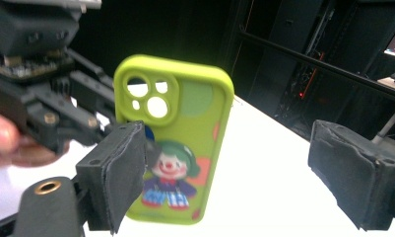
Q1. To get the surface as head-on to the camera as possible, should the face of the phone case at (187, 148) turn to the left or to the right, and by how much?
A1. Turn it 4° right

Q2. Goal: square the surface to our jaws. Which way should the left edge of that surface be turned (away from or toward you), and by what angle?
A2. Turn it 1° away from me

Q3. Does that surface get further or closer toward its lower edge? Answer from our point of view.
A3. Further

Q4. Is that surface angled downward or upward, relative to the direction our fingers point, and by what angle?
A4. 11° down

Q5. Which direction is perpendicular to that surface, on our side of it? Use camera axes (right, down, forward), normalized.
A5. x=-0.03, y=0.49, z=-0.87

